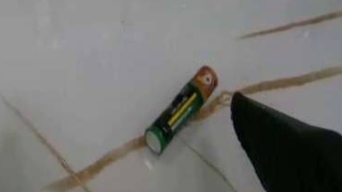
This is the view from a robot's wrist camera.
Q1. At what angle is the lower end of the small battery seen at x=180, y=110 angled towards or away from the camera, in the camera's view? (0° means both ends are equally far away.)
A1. 39 deg towards the camera

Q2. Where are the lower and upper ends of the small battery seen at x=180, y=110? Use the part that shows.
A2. x=148, y=146 and x=214, y=73

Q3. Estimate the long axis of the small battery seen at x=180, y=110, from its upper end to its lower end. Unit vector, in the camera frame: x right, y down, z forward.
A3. x=-0.60, y=0.50, z=-0.62

